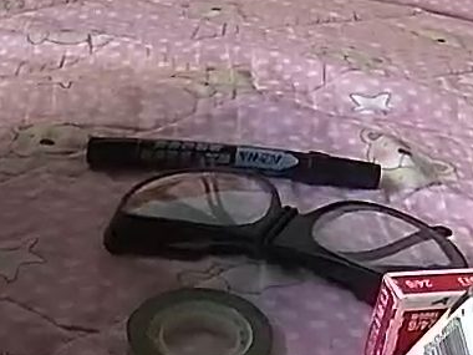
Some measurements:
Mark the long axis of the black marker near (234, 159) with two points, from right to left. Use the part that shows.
(382, 178) and (85, 152)
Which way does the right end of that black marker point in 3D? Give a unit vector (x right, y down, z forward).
[0.99, 0.10, 0.03]
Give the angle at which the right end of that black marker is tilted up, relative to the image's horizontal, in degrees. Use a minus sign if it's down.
-5
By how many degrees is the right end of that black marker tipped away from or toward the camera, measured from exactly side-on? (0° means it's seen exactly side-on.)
away by 1 degree
